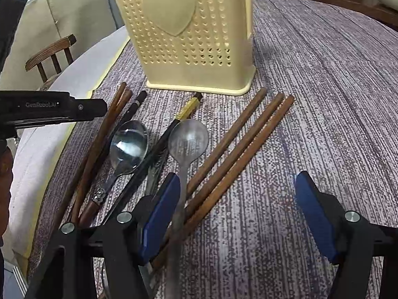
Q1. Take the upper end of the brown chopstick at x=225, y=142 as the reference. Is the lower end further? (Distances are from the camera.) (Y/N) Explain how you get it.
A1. Ends: lower x=184, y=196; upper x=266, y=88
Axis, upper to lower (right, down, forward): (-0.59, 0.71, -0.38)
Result: N

